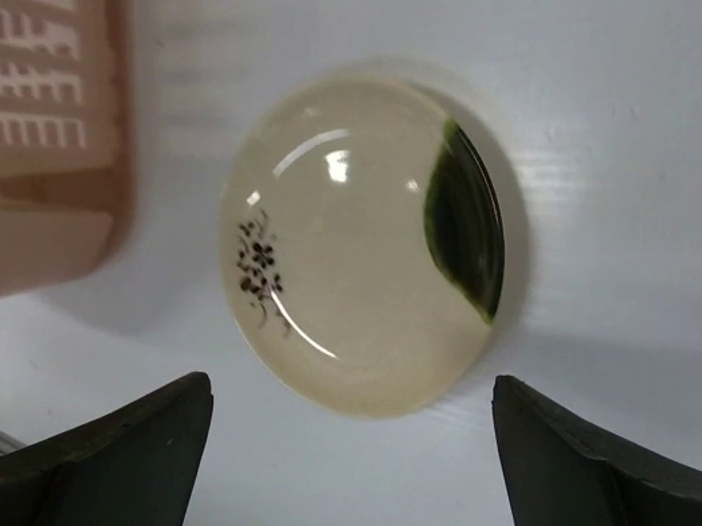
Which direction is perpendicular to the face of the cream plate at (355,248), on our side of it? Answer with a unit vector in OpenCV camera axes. x=-0.55, y=0.12, z=-0.82
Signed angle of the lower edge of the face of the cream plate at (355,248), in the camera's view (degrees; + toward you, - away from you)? -6
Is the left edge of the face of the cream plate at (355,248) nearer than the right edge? No.
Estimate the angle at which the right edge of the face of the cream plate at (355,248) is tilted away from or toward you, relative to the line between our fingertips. Toward by 31°.
